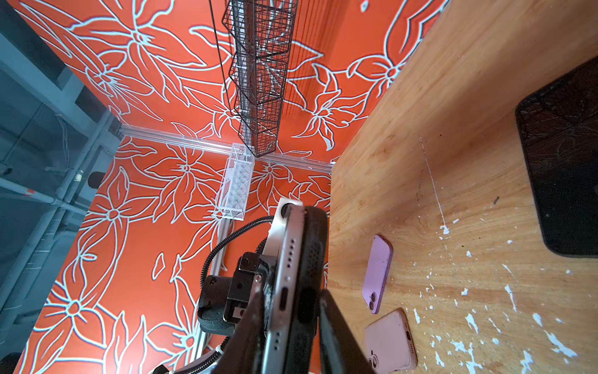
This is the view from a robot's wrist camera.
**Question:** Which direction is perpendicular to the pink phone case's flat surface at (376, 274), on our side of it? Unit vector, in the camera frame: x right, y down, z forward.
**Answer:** [-0.98, -0.17, -0.14]

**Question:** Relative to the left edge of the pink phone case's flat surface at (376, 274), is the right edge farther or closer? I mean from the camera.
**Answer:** closer

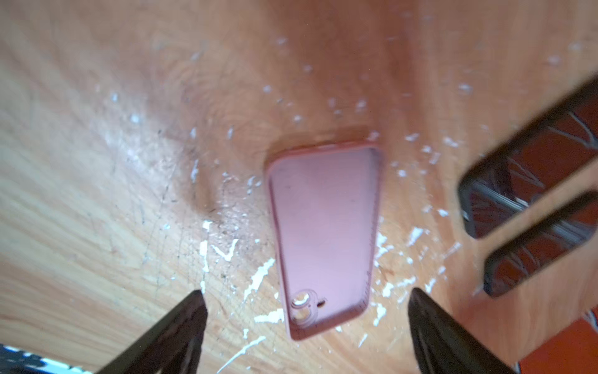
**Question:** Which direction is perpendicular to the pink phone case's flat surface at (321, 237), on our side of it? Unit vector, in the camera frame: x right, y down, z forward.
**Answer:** [0.27, 0.43, -0.86]

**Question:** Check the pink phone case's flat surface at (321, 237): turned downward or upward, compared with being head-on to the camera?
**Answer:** down

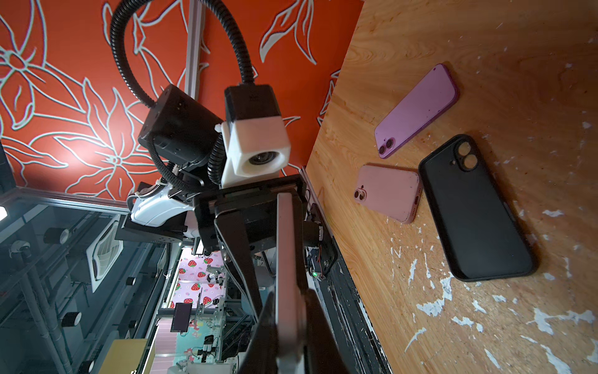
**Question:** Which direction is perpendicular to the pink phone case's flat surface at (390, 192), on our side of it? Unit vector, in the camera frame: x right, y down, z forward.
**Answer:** [-0.93, -0.18, -0.32]

